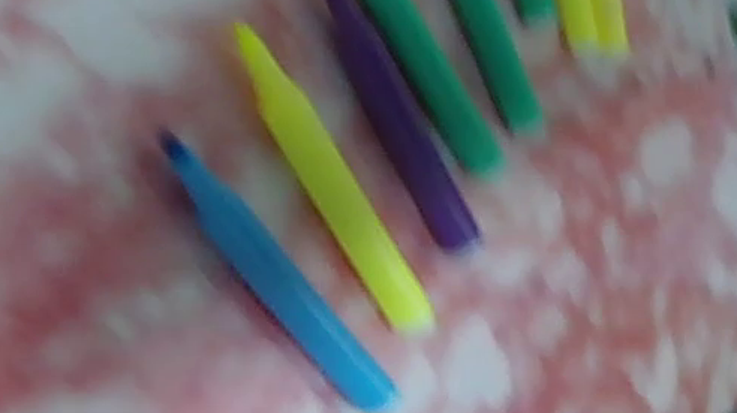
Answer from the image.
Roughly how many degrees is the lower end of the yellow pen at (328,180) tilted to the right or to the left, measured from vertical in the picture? To the right by 32 deg
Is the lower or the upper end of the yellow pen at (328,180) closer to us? The upper end
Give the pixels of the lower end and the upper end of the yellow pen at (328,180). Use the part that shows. (425,330) and (235,26)
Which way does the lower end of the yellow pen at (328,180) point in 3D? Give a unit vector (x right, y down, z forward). [0.47, 0.76, 0.44]
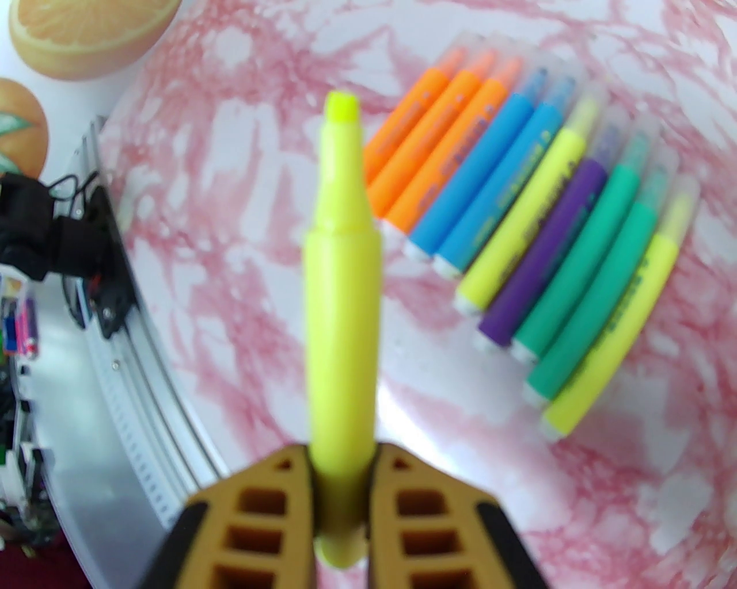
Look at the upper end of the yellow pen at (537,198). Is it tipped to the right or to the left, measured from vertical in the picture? To the right
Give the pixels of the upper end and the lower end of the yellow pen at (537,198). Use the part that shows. (600,83) and (461,312)
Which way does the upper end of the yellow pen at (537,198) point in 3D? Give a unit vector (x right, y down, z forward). [0.58, -0.80, -0.14]
